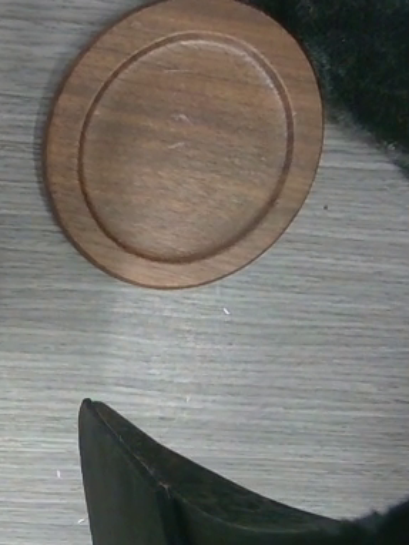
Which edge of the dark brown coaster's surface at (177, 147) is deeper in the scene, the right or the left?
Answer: right
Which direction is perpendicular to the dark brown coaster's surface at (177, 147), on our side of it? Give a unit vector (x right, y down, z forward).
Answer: [0.36, 0.23, -0.90]
